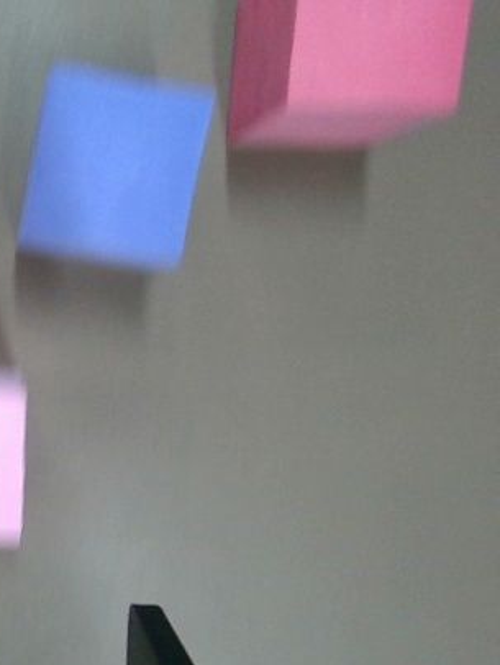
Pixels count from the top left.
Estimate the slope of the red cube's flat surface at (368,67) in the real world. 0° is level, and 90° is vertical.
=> 0°
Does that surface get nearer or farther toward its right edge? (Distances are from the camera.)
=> farther
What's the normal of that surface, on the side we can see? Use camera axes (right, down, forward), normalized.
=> x=0.35, y=0.08, z=-0.93
